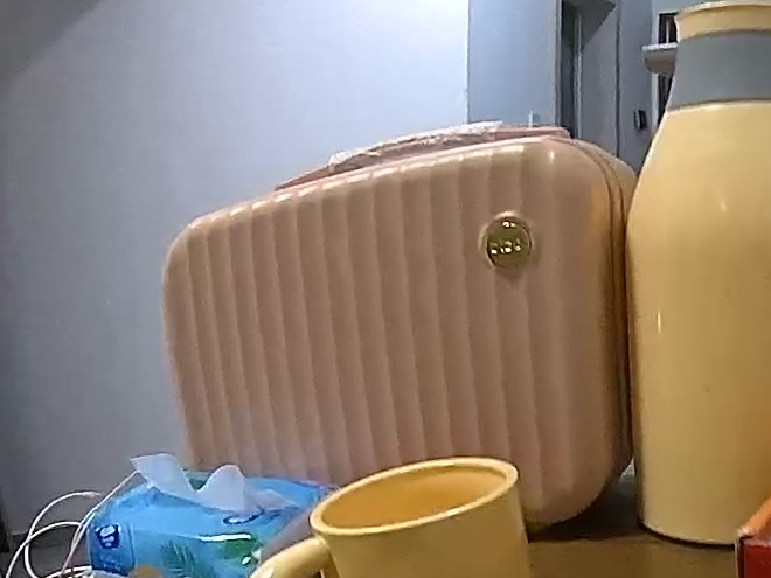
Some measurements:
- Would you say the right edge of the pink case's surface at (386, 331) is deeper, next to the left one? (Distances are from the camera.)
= No.
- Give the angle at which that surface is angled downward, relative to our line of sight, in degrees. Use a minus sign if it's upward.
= 9
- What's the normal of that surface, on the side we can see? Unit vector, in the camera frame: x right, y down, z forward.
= x=-0.46, y=0.10, z=-0.88
